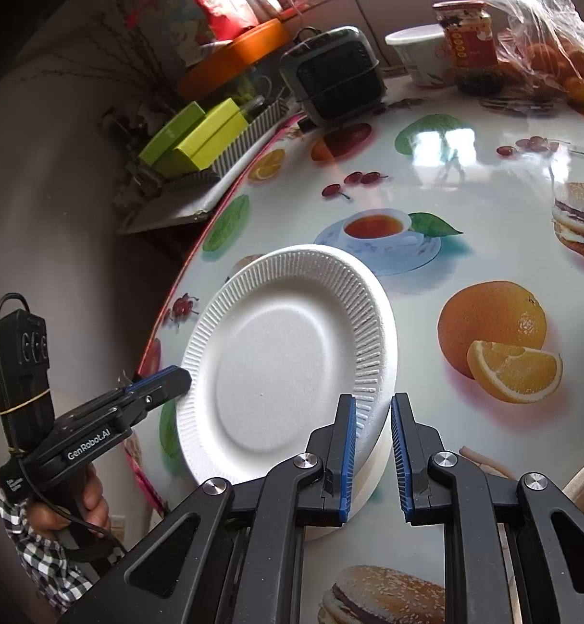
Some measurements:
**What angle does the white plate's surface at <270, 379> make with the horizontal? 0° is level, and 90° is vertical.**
2 deg

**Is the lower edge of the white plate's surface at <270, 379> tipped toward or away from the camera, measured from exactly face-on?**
Toward

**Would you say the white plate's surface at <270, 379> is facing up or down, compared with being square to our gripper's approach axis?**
Up

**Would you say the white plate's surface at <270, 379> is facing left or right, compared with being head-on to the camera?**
Left

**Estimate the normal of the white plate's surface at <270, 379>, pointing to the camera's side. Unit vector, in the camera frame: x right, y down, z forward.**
x=-0.58, y=-0.40, z=-0.71

